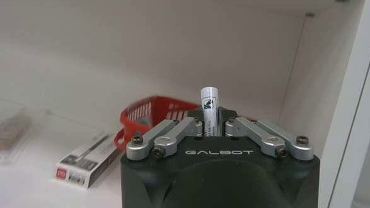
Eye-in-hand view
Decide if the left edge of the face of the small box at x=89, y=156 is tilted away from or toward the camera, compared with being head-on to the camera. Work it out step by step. Normal (right, down, forward): x=0.21, y=-0.94, z=-0.28
Result: toward
